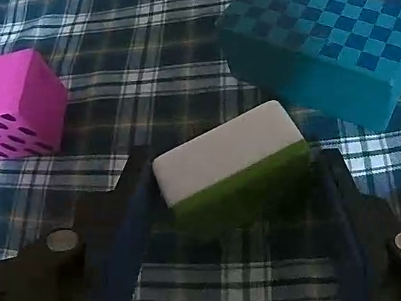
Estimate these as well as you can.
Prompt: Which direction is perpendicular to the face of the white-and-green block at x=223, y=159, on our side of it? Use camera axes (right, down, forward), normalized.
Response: [-0.21, -0.43, -0.88]

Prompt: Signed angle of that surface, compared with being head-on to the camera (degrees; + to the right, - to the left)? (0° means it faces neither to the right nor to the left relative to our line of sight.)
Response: -11

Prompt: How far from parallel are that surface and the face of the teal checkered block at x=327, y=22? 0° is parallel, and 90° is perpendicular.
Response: 3 degrees

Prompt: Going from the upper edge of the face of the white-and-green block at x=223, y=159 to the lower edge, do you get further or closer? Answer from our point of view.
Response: closer

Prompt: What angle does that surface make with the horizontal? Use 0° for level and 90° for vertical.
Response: 3 degrees

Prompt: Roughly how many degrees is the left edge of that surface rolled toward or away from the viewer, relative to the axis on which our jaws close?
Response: away by 9 degrees

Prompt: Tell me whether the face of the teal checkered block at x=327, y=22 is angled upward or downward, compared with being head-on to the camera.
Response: up

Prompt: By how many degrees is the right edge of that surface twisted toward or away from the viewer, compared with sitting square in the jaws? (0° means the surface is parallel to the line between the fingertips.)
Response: toward by 11 degrees

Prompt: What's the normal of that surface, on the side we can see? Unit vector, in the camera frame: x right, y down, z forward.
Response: [-0.25, -0.45, -0.86]

